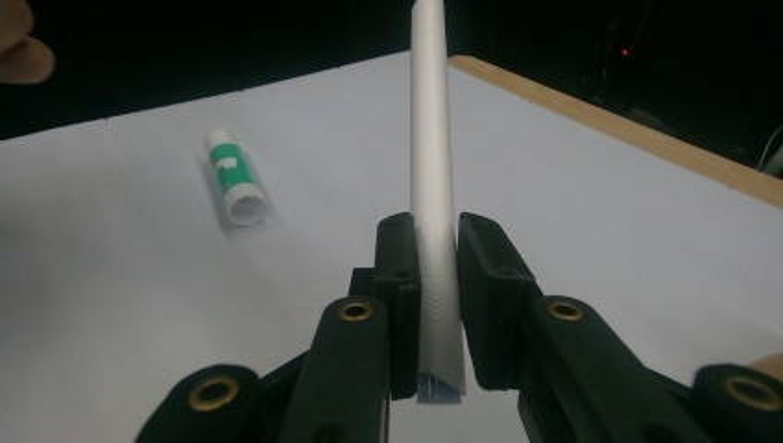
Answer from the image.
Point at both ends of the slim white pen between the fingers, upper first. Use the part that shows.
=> (424, 0) and (444, 403)
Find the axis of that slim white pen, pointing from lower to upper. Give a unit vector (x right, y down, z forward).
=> [-0.01, -0.93, 0.36]
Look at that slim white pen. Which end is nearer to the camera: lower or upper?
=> The lower end
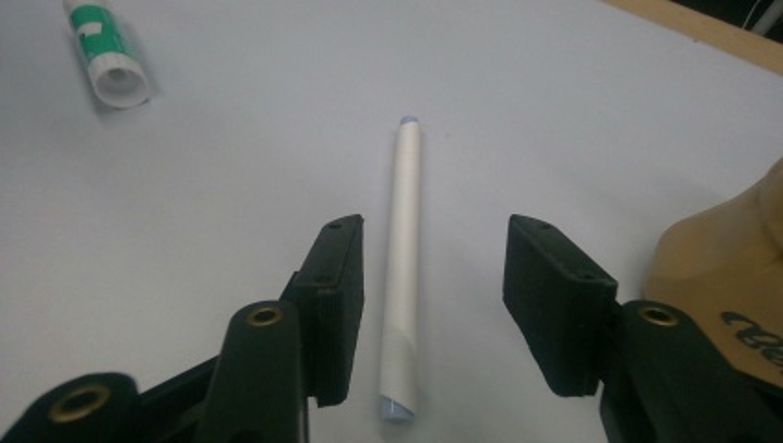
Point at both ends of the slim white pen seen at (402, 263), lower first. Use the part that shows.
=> (394, 420) and (410, 117)
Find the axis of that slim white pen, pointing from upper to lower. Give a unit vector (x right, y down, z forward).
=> [-0.06, 0.81, -0.58]
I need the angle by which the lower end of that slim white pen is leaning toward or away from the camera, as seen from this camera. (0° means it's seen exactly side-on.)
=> 34 degrees toward the camera
